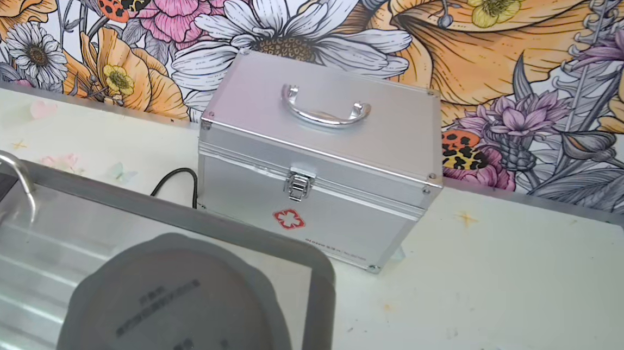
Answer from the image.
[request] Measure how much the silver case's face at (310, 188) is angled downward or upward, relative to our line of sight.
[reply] 43° downward
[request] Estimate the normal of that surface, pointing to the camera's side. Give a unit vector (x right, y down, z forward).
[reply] x=-0.16, y=0.66, z=-0.74
